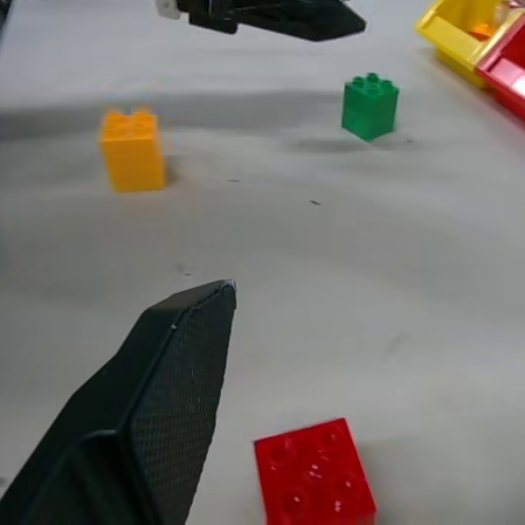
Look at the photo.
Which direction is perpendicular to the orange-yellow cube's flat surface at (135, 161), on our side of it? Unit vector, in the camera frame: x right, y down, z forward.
[0.10, 0.70, -0.71]
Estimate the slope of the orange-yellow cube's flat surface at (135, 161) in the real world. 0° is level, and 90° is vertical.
89 deg
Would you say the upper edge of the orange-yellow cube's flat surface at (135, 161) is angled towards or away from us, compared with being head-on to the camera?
towards
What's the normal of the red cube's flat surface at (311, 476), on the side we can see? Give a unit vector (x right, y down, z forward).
[-0.04, -0.69, -0.72]
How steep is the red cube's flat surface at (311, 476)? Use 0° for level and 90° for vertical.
2 deg
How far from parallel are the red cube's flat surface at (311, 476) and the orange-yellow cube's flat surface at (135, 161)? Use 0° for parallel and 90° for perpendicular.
89 deg
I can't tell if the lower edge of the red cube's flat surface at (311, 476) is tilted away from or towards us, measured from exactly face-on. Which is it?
towards
